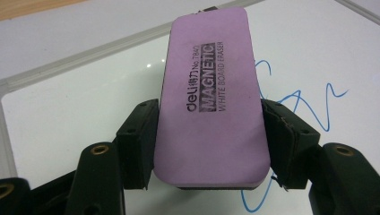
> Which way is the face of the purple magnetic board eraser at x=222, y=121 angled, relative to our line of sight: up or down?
up
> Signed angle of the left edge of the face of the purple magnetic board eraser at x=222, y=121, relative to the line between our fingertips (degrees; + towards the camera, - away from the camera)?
-5
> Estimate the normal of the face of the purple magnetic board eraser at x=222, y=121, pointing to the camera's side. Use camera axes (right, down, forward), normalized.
x=-0.09, y=-0.39, z=-0.92
